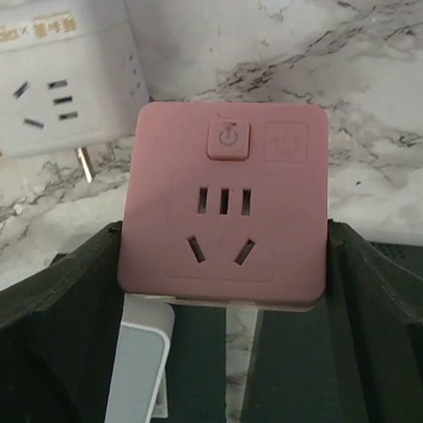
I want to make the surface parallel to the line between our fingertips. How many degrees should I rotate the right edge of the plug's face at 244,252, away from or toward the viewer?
Turn it 2 degrees away from the viewer.
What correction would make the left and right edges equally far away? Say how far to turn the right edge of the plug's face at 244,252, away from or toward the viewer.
Turn it 4 degrees away from the viewer.
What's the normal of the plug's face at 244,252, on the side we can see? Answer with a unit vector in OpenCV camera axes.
x=-0.14, y=-0.18, z=-0.97
